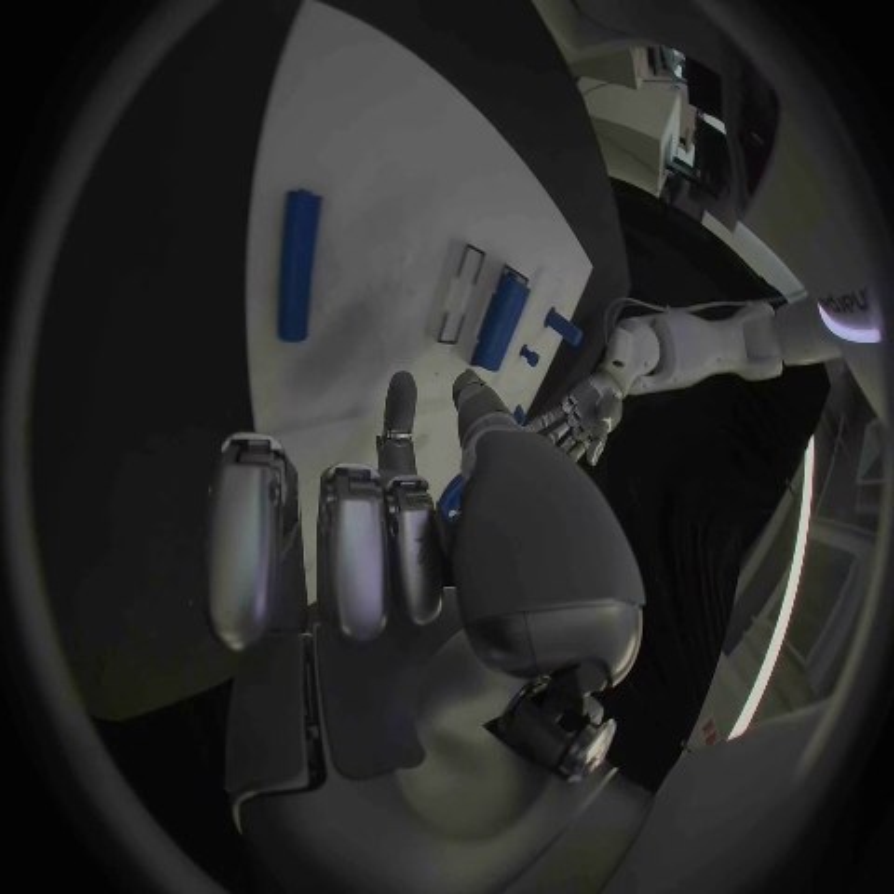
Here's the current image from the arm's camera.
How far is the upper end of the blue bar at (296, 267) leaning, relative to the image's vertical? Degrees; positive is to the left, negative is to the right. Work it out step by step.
Ends: upper (304, 190); lower (293, 341)
Result: -4

